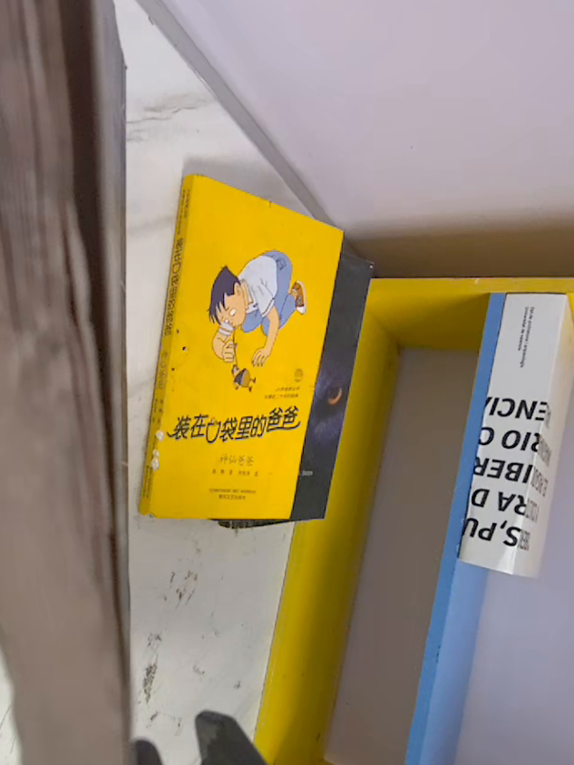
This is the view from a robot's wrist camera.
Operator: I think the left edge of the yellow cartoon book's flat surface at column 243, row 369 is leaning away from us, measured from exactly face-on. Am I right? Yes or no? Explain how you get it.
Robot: Normal (right, down, forward): x=0.75, y=0.09, z=-0.66
Result: No
